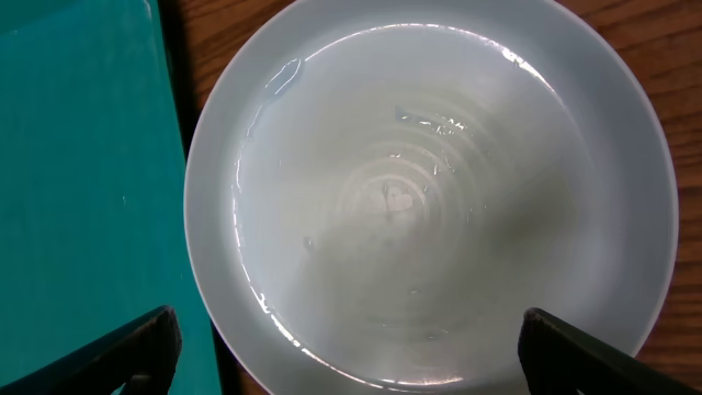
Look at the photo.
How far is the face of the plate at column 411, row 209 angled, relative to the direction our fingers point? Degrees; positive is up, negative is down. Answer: 21
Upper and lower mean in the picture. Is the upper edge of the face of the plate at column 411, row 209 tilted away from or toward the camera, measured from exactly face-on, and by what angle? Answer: 5 degrees toward
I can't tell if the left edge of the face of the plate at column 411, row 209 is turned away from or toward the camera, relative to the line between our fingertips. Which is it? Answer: away
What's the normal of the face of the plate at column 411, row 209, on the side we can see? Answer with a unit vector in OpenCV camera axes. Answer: (-0.28, 0.06, -0.96)
